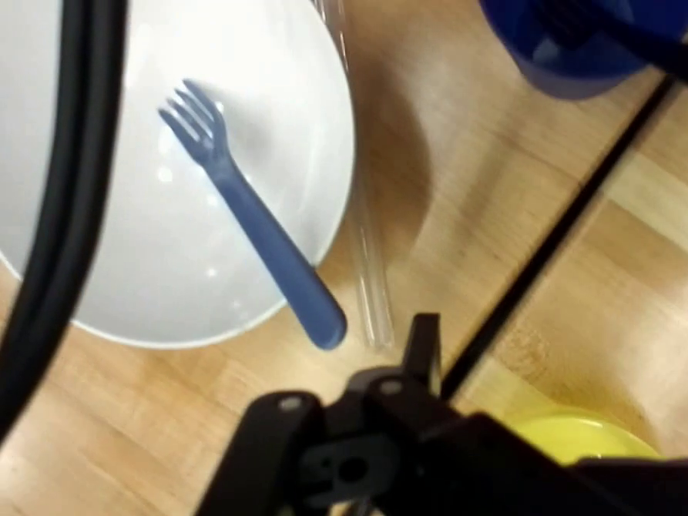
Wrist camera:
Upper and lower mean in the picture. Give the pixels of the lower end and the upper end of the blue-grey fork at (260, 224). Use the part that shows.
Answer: (339, 343) and (169, 86)
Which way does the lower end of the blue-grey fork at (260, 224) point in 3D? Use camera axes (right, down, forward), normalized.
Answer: x=0.45, y=0.63, z=-0.63
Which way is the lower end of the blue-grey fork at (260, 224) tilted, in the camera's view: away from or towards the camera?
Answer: Towards.
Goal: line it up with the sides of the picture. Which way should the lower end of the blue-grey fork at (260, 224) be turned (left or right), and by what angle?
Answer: Turn it left by 34 deg.
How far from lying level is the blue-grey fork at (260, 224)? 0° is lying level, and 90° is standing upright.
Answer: 29 deg.
